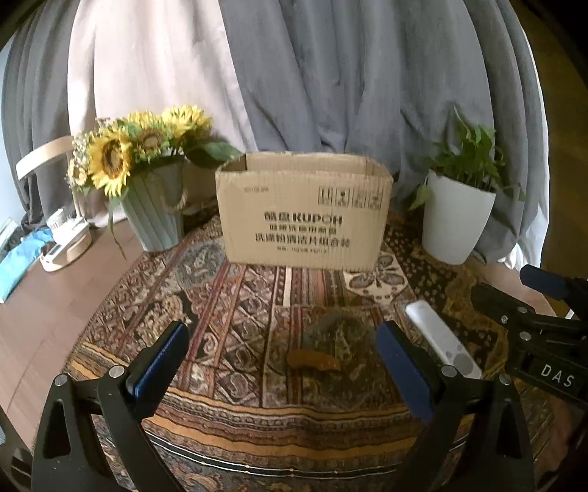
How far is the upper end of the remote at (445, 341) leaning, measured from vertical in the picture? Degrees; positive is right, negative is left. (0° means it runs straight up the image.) -39
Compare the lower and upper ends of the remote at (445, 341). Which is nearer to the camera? the lower end
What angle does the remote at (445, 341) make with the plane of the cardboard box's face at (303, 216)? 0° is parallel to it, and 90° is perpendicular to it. 64 deg
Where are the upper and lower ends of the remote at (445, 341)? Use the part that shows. (410, 302) and (476, 382)
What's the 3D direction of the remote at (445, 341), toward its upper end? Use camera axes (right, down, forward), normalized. [-0.34, -0.51, 0.79]
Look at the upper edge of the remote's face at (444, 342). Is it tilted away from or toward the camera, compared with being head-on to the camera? away from the camera
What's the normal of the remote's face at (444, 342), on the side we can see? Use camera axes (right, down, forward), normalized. [-0.03, -0.83, -0.56]
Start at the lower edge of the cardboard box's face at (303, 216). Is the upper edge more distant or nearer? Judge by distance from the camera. nearer
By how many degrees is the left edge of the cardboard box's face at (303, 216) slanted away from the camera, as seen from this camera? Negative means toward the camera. 5
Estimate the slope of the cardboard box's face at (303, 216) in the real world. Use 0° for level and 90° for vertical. 88 deg
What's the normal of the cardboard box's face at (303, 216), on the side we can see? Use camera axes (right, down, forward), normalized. [-0.11, 0.55, -0.83]
